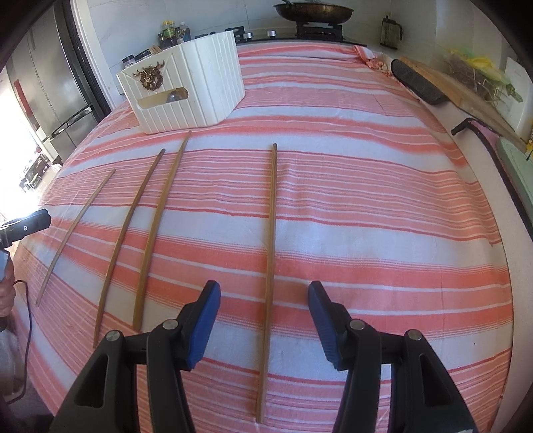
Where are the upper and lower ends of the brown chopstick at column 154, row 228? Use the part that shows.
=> column 190, row 131 and column 136, row 331
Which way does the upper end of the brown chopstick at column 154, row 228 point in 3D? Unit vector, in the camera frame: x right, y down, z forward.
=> [-0.02, -0.83, 0.56]
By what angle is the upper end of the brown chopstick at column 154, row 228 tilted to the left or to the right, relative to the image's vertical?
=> to the right by 15 degrees
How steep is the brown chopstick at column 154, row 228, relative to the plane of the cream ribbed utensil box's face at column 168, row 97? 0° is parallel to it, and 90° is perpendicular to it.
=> 76 degrees
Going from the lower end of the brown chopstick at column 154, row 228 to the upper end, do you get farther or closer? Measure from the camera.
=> farther
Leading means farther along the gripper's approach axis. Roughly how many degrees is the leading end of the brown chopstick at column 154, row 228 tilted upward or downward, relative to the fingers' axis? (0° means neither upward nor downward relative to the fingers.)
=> upward by 45 degrees
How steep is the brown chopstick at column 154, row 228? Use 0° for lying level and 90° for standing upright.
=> 0 degrees
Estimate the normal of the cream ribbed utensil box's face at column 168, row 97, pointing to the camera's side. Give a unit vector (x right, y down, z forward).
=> [-0.22, 0.81, -0.54]
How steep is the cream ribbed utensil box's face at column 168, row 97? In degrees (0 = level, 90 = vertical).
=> 89 degrees
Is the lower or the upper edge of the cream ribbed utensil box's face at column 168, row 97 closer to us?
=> the upper edge
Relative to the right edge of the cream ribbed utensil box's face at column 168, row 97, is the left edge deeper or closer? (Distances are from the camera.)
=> deeper
